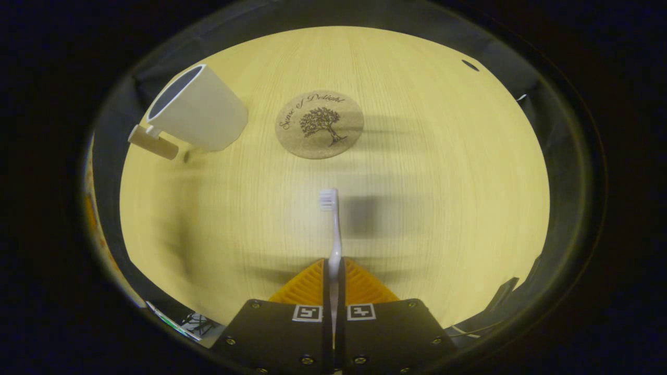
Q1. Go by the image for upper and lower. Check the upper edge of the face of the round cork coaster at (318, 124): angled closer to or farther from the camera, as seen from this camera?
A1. Farther.

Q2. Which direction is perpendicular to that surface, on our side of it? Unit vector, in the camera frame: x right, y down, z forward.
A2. x=0.01, y=-0.13, z=-0.99

